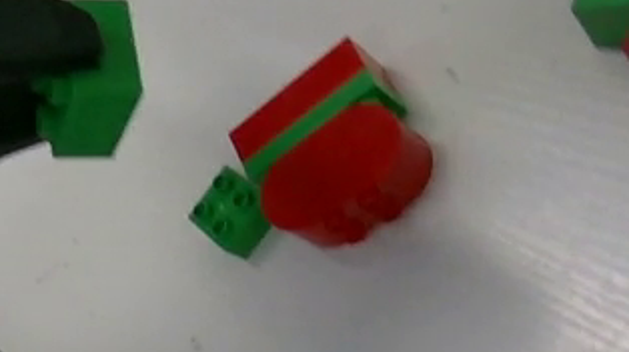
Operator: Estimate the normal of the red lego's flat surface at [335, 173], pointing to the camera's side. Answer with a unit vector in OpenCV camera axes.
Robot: [-0.49, -0.30, -0.82]
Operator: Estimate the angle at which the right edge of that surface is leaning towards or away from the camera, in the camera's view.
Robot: towards by 29°
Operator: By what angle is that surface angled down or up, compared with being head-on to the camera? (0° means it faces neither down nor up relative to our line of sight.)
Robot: up by 20°
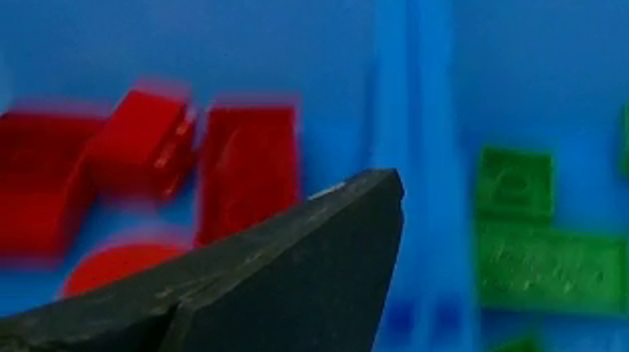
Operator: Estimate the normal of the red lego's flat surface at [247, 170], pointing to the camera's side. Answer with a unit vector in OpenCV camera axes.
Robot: [-0.05, -0.61, -0.79]
